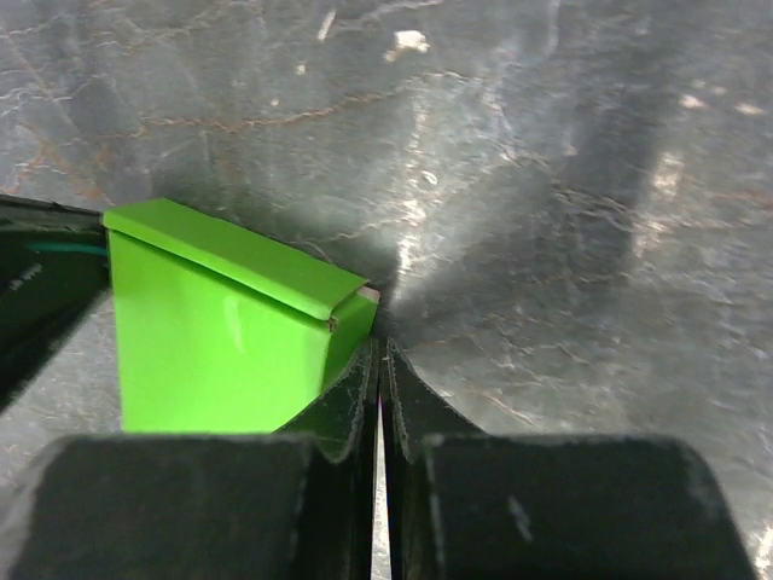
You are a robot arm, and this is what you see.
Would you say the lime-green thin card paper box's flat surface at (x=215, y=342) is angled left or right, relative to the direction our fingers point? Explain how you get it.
Normal (right, down, forward): [-0.38, 0.34, -0.86]
Fingers: [-0.02, -0.77, 0.64]
Result: left

